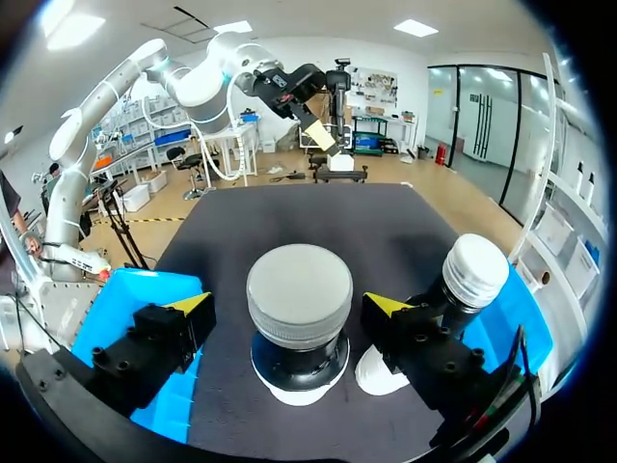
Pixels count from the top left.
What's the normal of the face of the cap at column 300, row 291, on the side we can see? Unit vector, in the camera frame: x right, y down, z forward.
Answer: x=0.01, y=-0.74, z=-0.67
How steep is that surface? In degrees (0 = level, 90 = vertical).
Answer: 5°.
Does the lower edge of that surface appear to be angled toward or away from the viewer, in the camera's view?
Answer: Toward.
